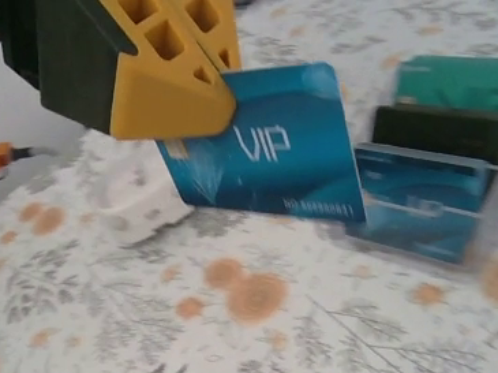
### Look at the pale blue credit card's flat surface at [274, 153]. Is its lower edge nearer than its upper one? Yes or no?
No

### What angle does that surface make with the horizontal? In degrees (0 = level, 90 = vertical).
78 degrees

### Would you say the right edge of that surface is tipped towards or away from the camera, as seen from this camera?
Towards

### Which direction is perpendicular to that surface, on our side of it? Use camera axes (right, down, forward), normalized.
[-0.52, 0.55, -0.66]

